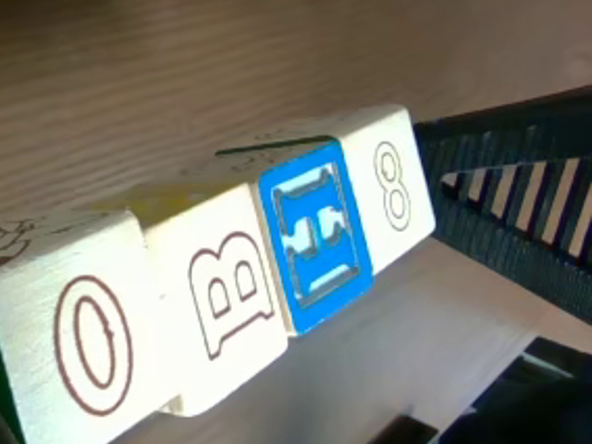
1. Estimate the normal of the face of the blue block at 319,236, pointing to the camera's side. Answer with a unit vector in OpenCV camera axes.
x=0.85, y=-0.05, z=-0.53
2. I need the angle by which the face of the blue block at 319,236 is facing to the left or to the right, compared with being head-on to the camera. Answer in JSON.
{"direction": "right", "degrees": 59}
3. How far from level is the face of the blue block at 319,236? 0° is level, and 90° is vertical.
19°
